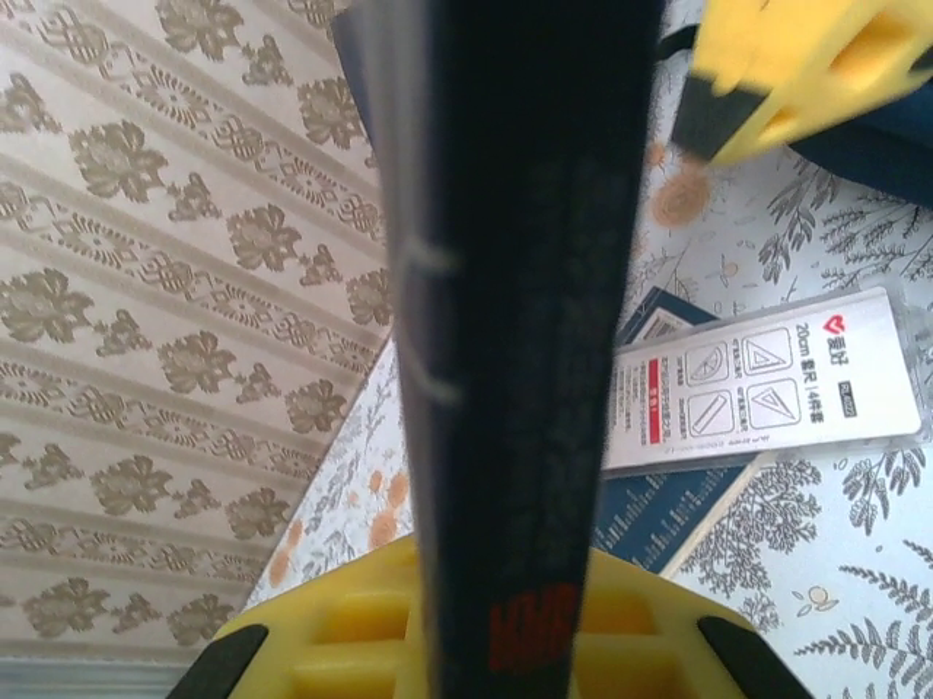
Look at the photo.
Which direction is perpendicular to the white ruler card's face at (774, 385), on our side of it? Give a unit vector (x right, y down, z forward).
x=-0.69, y=-0.41, z=-0.60
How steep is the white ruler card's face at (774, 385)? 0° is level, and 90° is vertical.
2°
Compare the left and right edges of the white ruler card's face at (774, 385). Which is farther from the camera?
the left edge
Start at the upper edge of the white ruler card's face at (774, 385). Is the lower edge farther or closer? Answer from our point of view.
closer
